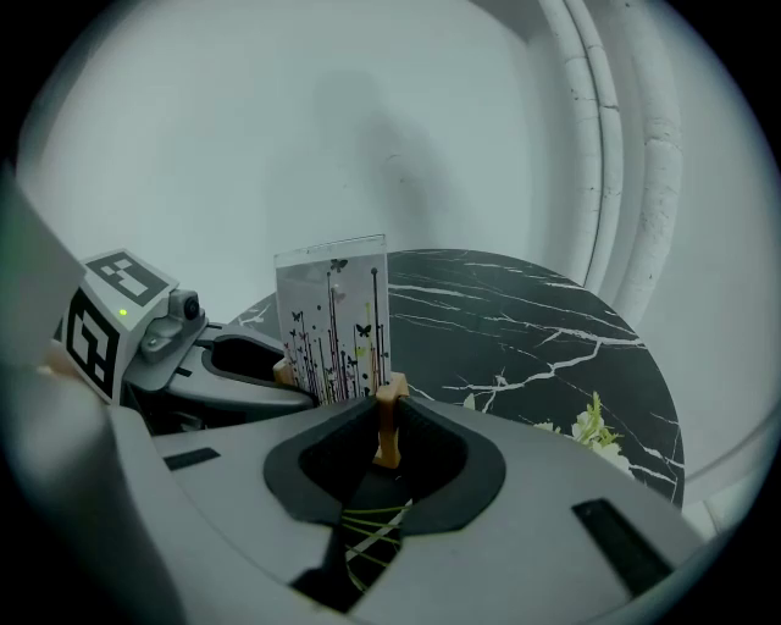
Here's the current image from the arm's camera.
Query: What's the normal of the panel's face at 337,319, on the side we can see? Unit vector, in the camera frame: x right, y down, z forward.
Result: x=-0.35, y=0.14, z=-0.93
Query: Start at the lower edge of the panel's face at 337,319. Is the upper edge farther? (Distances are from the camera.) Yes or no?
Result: No
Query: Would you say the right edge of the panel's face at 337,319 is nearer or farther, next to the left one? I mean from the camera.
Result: Nearer
